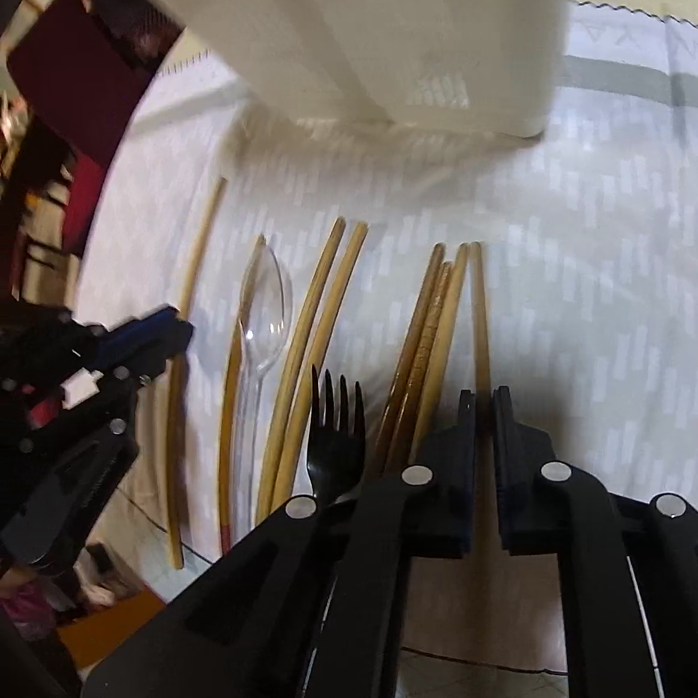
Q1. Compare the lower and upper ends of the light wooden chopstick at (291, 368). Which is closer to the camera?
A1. the upper end

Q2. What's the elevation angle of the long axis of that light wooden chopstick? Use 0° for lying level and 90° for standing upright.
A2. 1°

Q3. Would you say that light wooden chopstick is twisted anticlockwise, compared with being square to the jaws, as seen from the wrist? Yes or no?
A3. no

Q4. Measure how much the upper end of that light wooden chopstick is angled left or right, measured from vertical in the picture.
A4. 15° right

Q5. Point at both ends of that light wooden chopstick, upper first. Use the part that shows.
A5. (342, 217) and (261, 523)

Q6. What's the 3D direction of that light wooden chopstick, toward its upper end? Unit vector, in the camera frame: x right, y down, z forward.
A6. [0.30, -0.94, -0.12]

